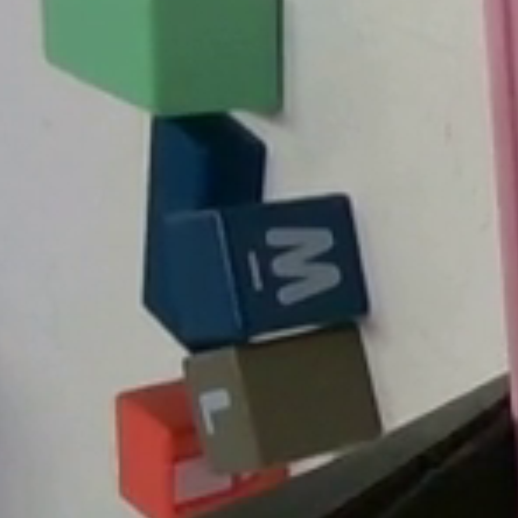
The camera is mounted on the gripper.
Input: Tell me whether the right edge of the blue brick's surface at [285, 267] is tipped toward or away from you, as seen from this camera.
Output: Away.
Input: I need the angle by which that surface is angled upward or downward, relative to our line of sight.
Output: 2° down.
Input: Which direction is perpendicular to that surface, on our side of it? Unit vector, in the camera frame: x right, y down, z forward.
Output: (0.34, 0.02, -0.94)
